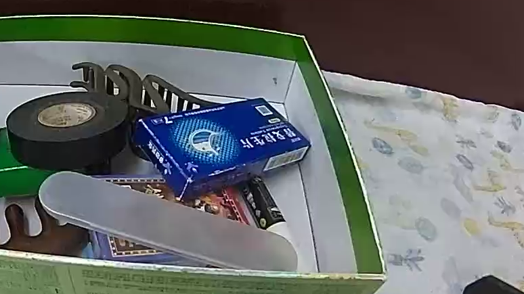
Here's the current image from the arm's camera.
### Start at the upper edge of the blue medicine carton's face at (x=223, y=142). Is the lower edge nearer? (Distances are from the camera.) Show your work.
Normal (right, down, forward): [0.31, -0.73, -0.61]
Result: yes

